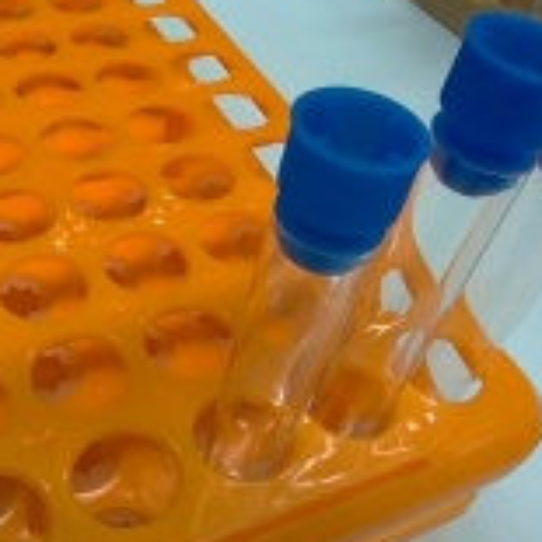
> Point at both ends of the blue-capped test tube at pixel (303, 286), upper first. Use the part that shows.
(375, 94) and (231, 476)
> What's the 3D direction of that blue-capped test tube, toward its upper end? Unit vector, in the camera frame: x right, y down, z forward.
x=0.20, y=-0.64, z=-0.74
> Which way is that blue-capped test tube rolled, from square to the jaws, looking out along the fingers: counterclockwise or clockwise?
Clockwise
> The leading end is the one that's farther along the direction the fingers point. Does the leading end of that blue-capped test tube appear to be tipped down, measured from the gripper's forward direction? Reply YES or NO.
YES
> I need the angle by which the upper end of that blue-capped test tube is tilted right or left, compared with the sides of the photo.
21° right
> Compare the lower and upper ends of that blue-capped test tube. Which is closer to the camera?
Upper
